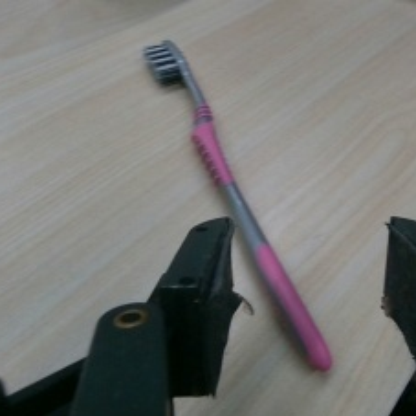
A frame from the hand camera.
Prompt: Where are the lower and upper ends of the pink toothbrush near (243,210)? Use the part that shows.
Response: (321,372) and (163,40)

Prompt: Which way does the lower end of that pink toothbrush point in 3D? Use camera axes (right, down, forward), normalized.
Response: (0.31, 0.76, -0.57)

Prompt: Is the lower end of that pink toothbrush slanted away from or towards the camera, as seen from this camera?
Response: Towards.

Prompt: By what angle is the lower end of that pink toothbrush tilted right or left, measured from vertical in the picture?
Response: 25 degrees right.

